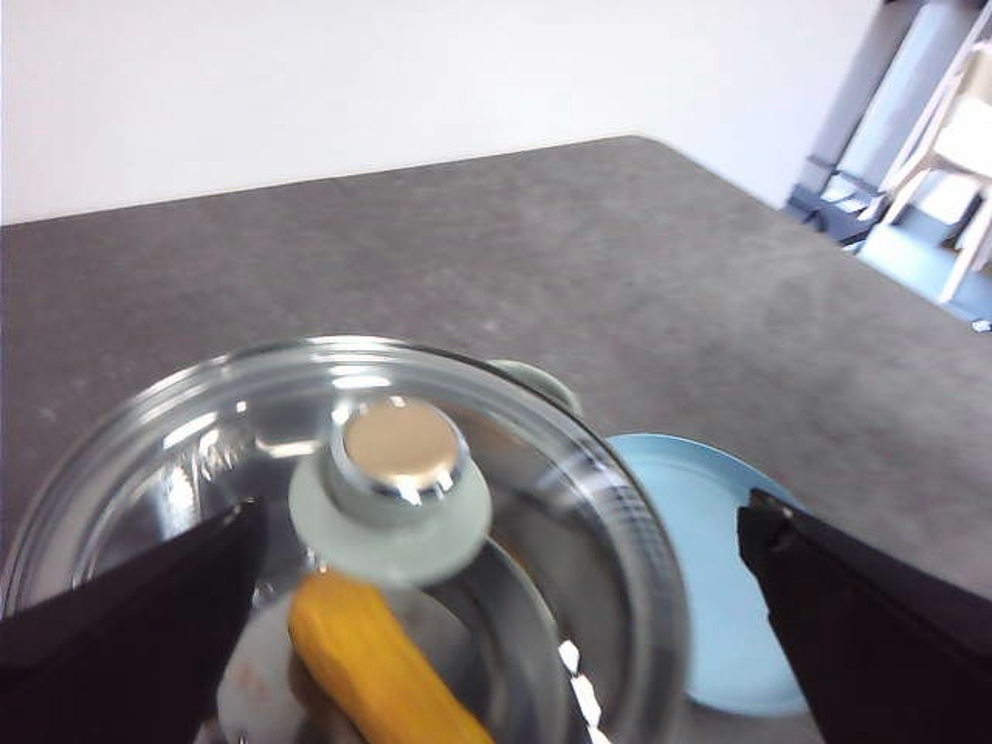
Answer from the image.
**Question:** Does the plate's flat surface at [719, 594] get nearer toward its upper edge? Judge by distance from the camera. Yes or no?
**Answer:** no

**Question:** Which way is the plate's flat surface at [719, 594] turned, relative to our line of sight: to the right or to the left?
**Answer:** to the right

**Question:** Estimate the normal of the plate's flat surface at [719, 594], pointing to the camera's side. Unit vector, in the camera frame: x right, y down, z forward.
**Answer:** x=0.18, y=-0.74, z=-0.65

